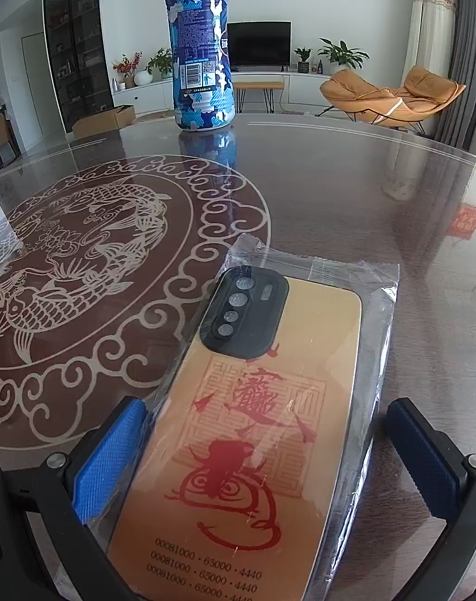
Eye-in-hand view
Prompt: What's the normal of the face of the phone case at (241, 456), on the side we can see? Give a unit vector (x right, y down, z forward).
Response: (-0.05, -0.65, -0.76)

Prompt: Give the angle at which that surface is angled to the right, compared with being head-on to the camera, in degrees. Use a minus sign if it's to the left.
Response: -3

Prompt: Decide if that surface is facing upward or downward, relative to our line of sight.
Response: Upward.

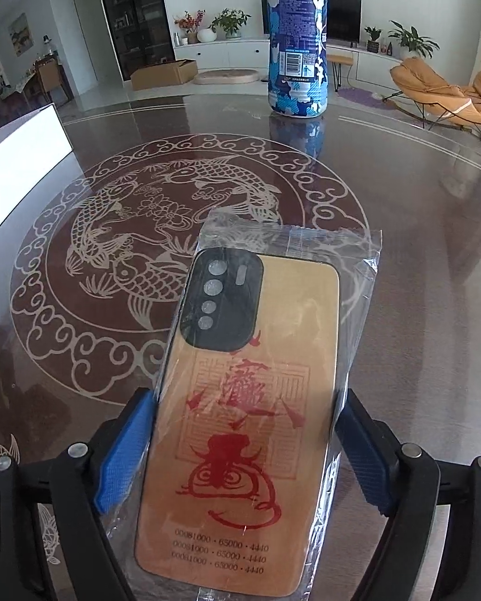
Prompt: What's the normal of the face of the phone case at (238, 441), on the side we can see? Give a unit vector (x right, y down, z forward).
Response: (-0.03, -0.47, -0.88)

